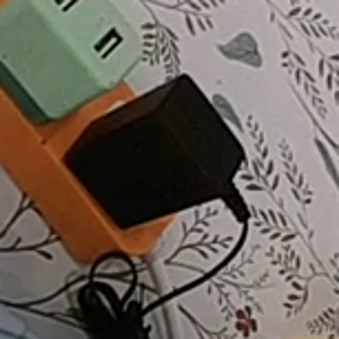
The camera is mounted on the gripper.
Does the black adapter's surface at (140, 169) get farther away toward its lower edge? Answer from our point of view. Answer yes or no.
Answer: yes
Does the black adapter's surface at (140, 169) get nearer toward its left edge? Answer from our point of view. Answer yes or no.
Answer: no
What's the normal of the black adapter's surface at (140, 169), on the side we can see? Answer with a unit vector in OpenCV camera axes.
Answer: (-0.46, 0.56, -0.69)
